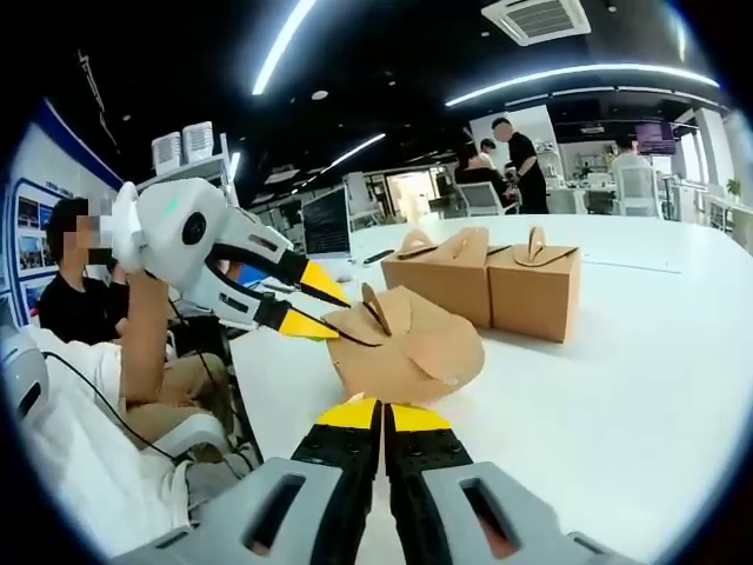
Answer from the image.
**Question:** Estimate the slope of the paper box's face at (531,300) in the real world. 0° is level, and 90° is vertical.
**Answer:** 90 degrees

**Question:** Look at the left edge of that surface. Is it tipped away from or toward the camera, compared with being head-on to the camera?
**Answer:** Away

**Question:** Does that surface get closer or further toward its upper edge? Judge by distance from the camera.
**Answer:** Closer

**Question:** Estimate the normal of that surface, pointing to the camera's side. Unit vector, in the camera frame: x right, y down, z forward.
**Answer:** [-0.75, 0.39, -0.53]

